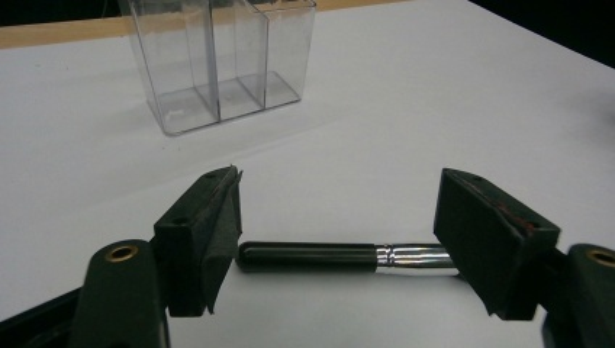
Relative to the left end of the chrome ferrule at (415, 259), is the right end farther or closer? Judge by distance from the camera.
farther
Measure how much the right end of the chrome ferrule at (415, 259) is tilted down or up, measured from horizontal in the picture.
down by 2 deg
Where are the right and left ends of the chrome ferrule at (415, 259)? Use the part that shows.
(457, 261) and (376, 258)
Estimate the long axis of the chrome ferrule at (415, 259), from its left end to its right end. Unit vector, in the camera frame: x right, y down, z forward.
[0.99, 0.07, 0.10]
